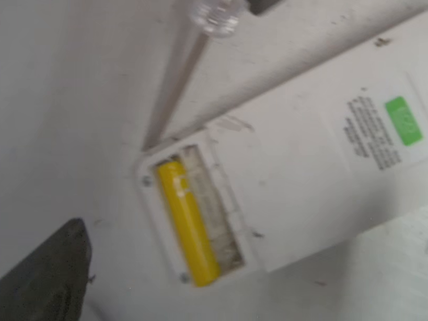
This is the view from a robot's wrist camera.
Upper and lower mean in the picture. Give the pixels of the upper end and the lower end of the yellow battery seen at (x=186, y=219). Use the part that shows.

(x=166, y=162) and (x=208, y=284)

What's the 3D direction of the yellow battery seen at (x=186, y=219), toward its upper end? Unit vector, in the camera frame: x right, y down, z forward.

x=-0.39, y=-0.92, z=-0.10

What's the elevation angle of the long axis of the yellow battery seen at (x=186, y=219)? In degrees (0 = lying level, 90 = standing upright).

2°

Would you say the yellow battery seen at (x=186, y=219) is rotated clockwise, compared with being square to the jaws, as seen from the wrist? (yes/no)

No

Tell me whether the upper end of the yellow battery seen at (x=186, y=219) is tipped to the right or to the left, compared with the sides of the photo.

Left

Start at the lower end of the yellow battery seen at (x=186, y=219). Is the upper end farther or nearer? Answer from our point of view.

Nearer

